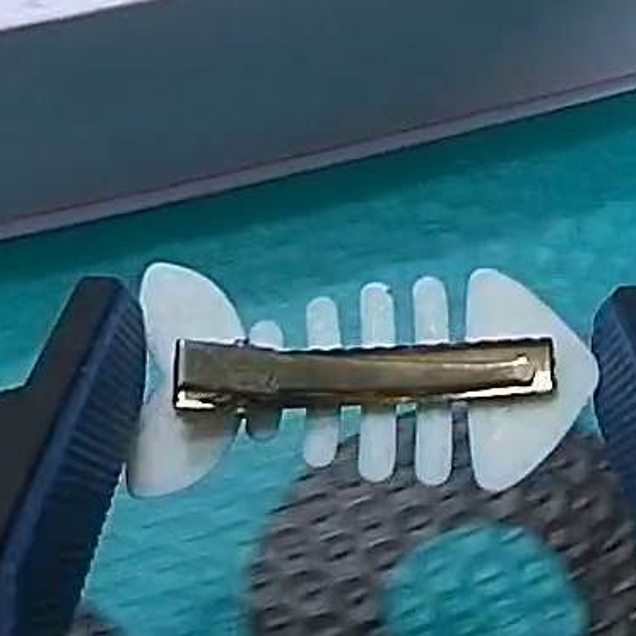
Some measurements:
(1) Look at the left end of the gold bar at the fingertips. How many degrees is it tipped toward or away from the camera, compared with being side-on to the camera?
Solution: Toward by 6 degrees.
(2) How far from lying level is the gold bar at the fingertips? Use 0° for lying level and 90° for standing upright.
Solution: 2 degrees.
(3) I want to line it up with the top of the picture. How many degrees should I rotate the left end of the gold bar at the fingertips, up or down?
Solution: Turn it up by 2 degrees.
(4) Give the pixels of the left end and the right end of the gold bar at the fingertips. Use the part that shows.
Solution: (173, 379) and (554, 369)
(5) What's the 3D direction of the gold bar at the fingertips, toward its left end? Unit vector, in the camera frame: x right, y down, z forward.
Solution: (-1.00, 0.01, -0.06)
